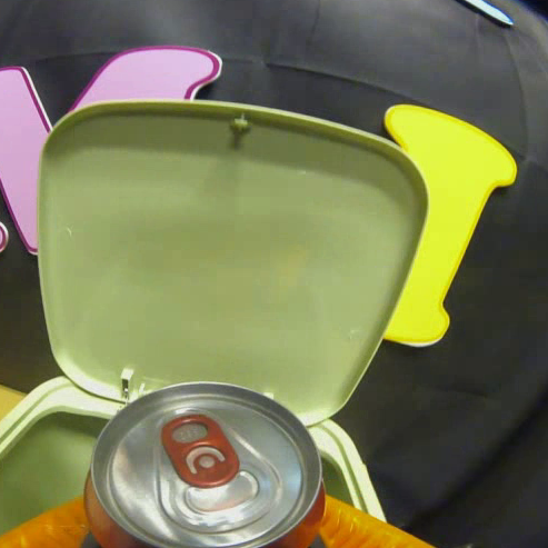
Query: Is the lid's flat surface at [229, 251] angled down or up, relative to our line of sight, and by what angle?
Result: 15° down
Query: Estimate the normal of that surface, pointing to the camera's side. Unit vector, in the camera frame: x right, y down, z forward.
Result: [0.05, 0.32, -0.94]
